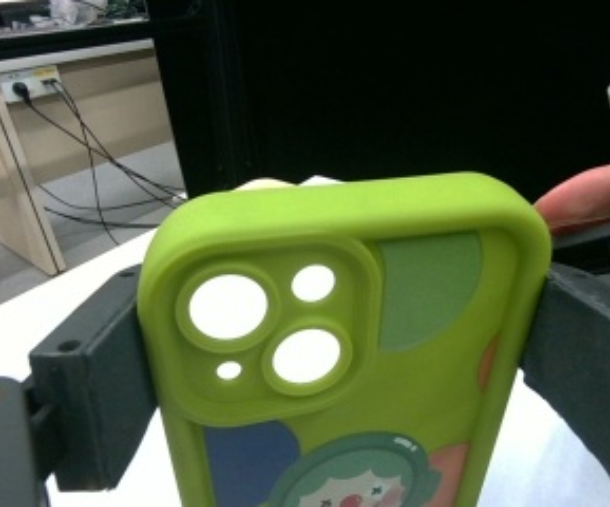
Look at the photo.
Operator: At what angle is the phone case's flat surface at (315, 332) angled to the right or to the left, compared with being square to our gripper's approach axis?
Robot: to the right by 10°
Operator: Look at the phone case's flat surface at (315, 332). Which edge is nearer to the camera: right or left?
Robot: the left edge
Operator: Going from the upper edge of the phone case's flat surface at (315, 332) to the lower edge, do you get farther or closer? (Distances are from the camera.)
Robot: farther
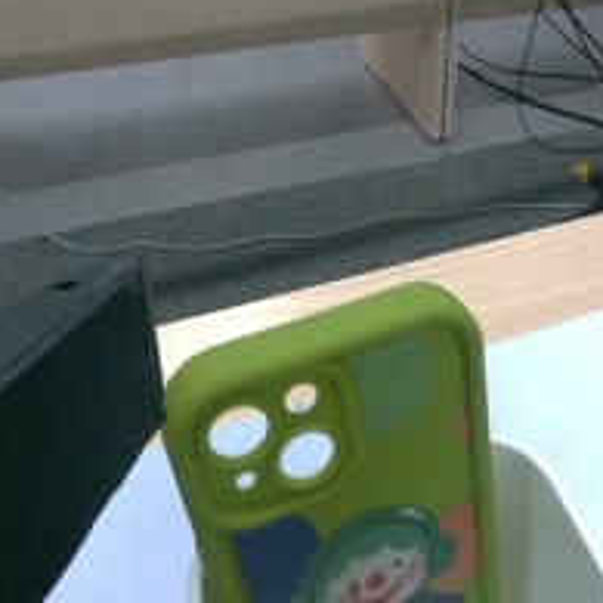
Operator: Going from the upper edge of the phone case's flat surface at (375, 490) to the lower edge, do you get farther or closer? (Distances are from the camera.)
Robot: farther
